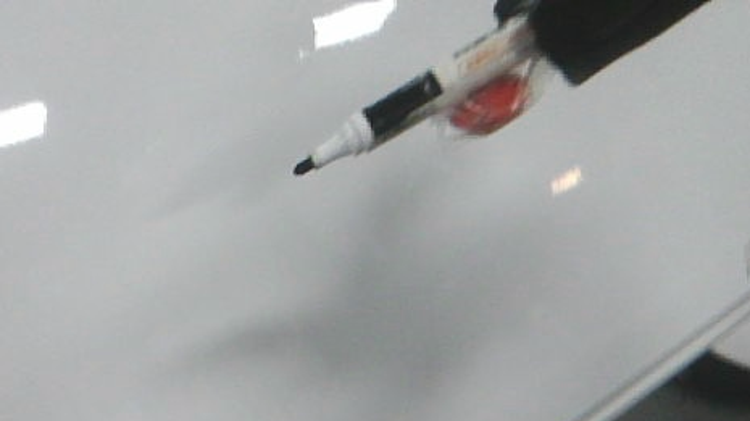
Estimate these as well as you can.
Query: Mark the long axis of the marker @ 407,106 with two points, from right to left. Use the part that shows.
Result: 532,33 and 293,171
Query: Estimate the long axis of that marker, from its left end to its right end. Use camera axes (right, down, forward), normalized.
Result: [0.88, -0.48, 0.08]
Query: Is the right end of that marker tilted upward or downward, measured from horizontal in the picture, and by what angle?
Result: up by 30 degrees
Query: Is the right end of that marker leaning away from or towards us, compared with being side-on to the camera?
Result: away
